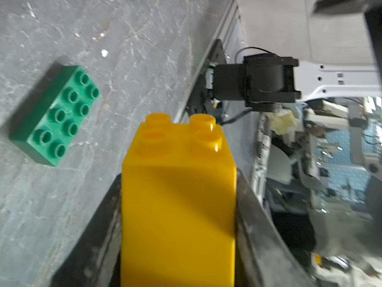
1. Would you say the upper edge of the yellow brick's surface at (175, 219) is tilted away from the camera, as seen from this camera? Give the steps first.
Normal (right, down, forward): [0.02, 0.43, -0.90]
Result: no
